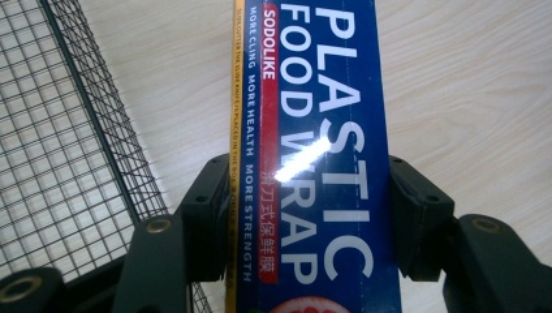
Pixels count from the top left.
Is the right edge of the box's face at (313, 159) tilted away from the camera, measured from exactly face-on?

Yes.

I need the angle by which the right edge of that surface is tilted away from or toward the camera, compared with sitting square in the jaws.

Away by 7°.

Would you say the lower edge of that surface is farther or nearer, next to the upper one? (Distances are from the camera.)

Nearer.

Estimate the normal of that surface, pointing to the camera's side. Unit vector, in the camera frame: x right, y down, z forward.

x=0.12, y=-0.23, z=-0.96

